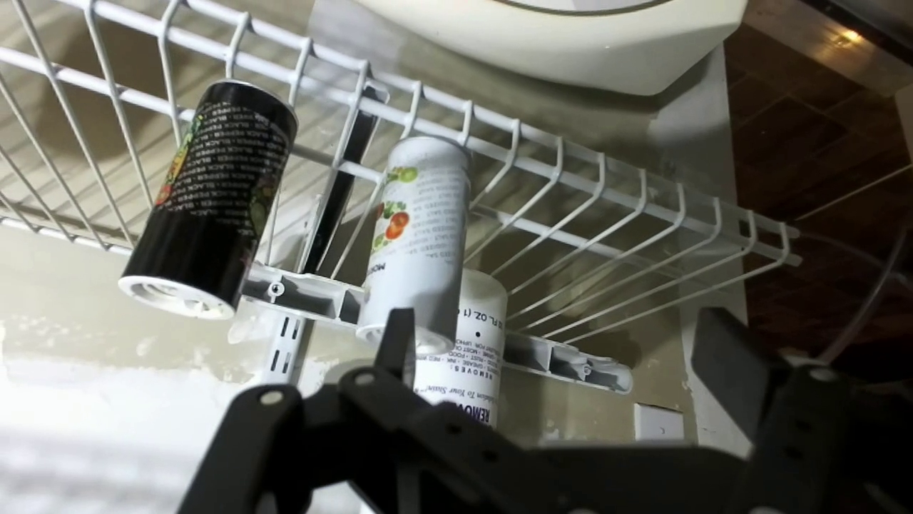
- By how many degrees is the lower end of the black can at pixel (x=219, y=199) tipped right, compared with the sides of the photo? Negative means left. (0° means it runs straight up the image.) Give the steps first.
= Ends: lower (x=173, y=312); upper (x=263, y=90)
Result: -22
